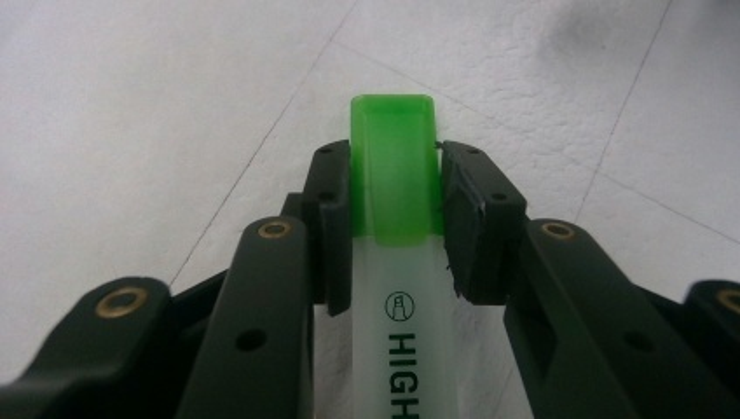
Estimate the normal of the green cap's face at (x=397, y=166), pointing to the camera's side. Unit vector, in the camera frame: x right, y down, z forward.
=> [0.01, -0.25, -0.97]
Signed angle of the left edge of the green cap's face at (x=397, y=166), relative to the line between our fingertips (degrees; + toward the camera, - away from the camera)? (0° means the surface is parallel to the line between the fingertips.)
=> 0
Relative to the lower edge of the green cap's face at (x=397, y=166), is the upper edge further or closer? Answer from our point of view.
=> Further
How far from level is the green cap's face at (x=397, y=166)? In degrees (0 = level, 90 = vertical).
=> 2 degrees
